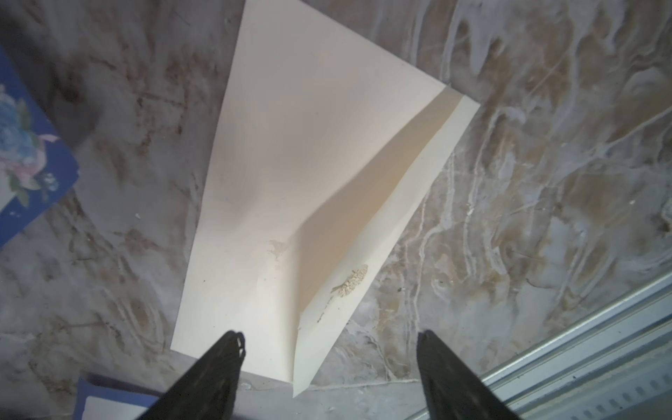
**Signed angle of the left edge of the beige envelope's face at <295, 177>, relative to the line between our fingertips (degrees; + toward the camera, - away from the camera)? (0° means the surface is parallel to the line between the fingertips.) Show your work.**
Normal (right, down, forward): [0.03, 0.43, -0.90]
Line between the fingertips: [1.00, 0.01, 0.02]
Result: 1

